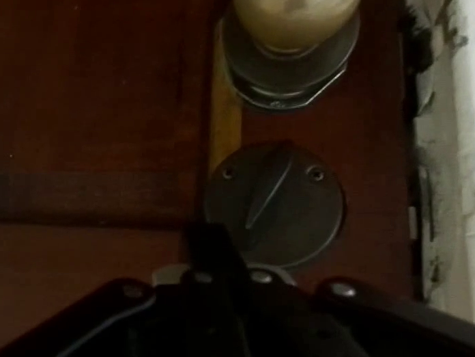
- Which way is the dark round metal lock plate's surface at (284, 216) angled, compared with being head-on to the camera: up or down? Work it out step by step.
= Normal (right, down, forward): (0.00, -0.33, -0.94)
Result: Up
